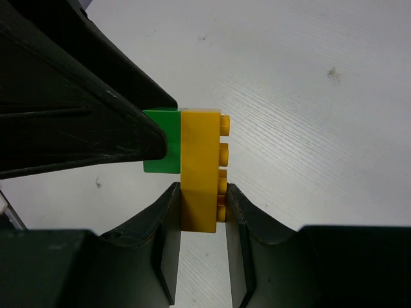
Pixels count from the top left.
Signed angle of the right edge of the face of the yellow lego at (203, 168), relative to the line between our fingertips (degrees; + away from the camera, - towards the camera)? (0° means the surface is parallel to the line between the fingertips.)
-5
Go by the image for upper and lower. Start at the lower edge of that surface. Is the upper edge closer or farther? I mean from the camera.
Closer
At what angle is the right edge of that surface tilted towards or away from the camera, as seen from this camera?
Towards the camera by 6 degrees
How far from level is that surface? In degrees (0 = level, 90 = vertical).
30 degrees
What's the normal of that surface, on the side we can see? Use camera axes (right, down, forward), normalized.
(-0.09, 0.20, -0.97)
